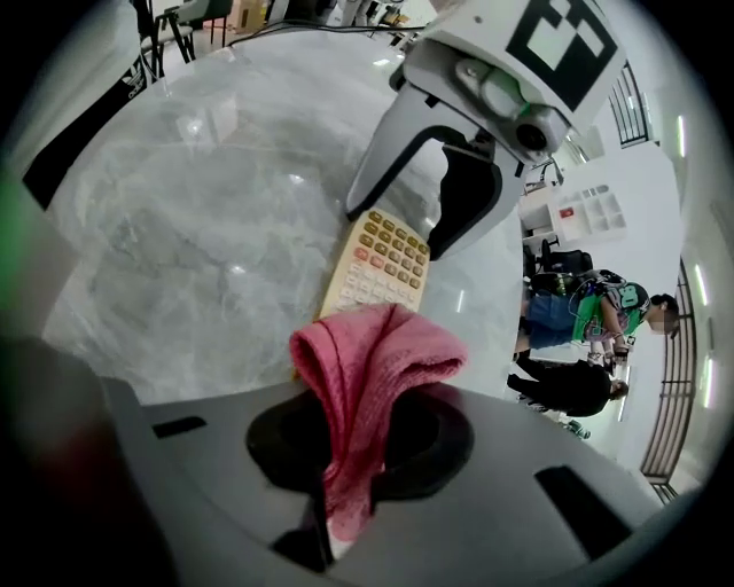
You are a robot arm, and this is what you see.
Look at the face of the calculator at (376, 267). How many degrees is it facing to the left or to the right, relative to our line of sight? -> to the right by 30°
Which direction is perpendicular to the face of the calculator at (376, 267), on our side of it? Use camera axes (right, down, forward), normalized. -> [0.45, -0.04, -0.89]
